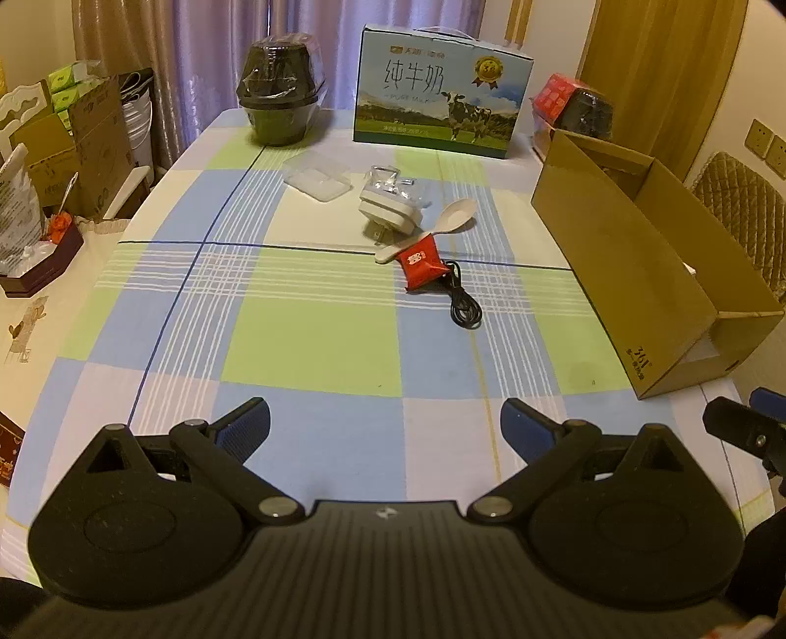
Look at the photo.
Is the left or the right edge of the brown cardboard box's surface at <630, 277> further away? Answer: the left edge
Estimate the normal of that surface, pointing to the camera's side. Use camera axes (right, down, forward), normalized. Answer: x=-0.99, y=0.04, z=-0.14
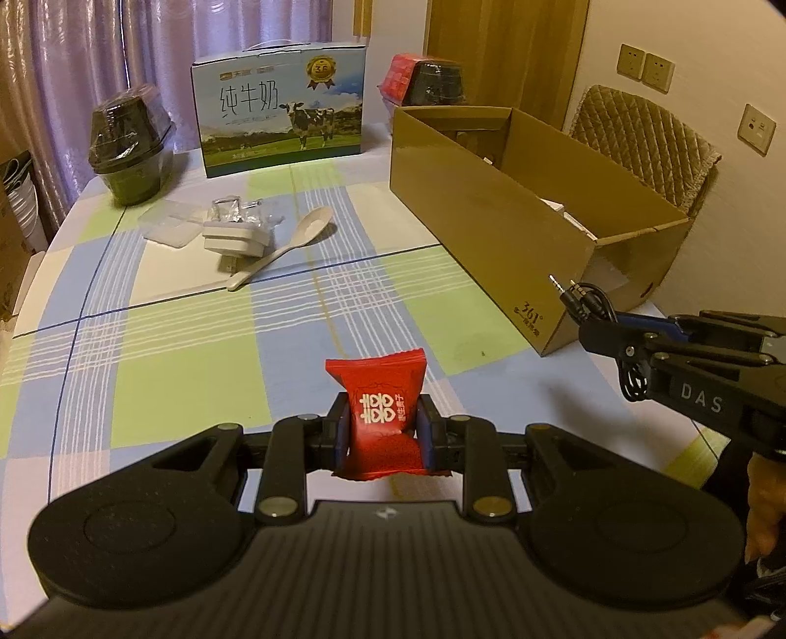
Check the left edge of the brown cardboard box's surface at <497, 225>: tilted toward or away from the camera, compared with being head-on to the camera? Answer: away from the camera
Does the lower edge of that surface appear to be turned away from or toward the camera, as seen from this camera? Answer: away from the camera
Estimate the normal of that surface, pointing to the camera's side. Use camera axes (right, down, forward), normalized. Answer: x=-0.90, y=0.30, z=-0.32
